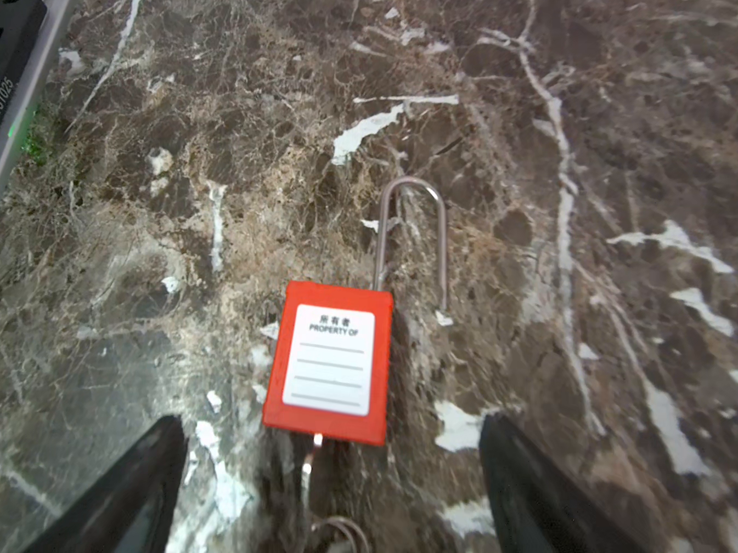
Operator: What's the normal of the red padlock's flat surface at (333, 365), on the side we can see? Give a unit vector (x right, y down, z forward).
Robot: (0.04, -0.38, -0.92)
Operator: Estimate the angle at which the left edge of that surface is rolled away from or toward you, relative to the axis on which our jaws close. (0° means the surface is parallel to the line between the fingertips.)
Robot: 3° away
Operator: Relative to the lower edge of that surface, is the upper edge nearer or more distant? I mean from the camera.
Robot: more distant
